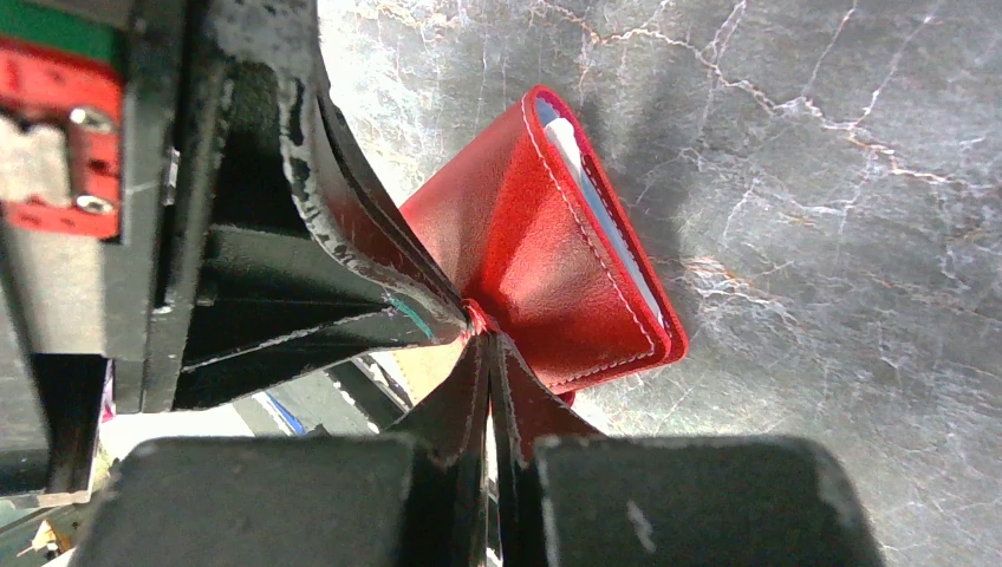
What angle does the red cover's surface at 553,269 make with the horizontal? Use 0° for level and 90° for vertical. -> 3 degrees
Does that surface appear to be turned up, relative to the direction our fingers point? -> yes
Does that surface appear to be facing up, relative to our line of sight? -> no
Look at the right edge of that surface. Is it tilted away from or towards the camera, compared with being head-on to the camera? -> towards the camera
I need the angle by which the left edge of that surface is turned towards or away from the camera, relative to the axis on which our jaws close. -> away from the camera by 36 degrees
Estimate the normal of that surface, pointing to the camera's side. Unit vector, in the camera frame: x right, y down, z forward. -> [-0.58, 0.32, -0.75]
